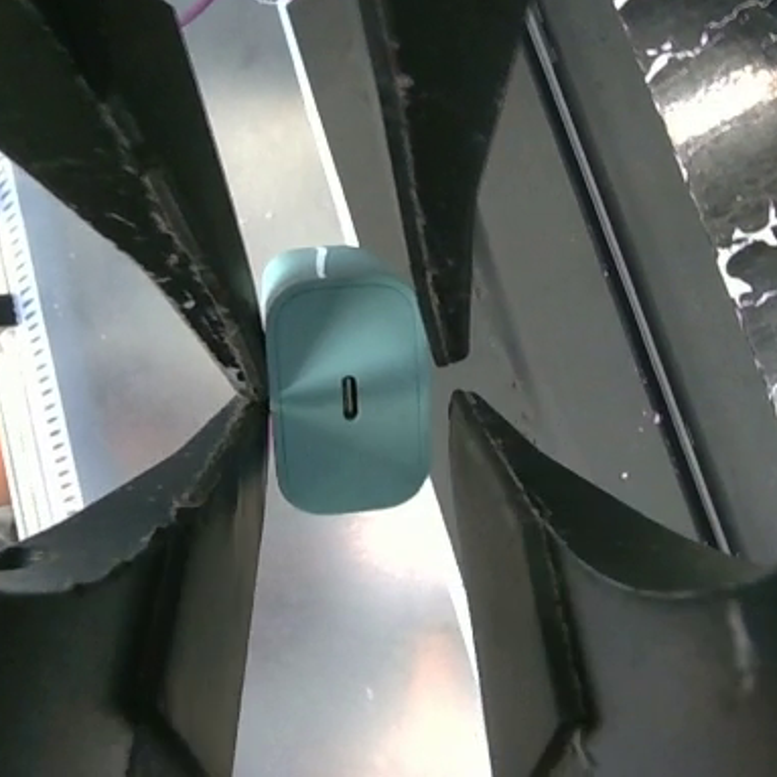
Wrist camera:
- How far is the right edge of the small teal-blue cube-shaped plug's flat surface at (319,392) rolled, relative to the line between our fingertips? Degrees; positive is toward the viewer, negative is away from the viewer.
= -4
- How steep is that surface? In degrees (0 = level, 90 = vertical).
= 45°
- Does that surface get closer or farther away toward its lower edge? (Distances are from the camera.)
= farther away
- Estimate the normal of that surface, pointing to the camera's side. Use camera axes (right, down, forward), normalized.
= x=0.09, y=0.28, z=-0.96
